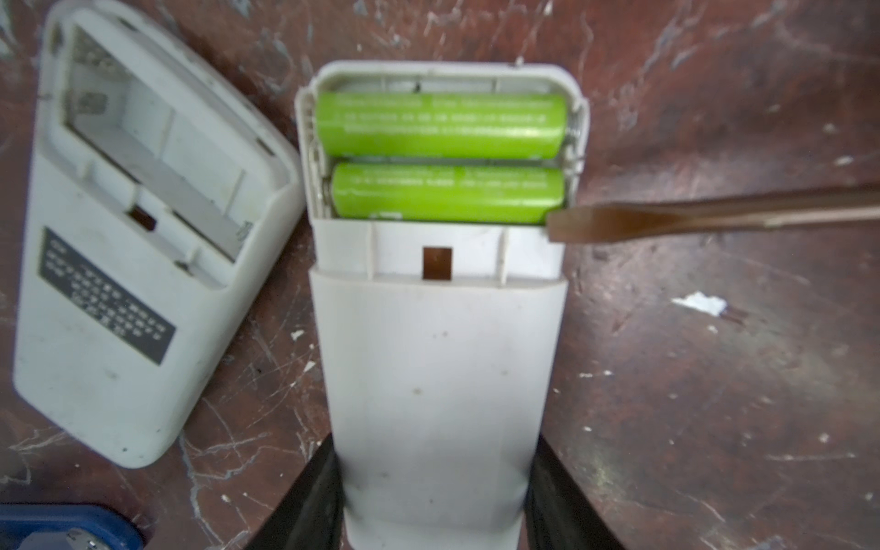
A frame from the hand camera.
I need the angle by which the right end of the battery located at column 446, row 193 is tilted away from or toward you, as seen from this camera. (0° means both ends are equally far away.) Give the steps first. Ends: right column 564, row 198; left column 330, row 189
Axis, left to right (right, down, forward): [0.99, 0.06, -0.11]
Result: Toward by 7°.
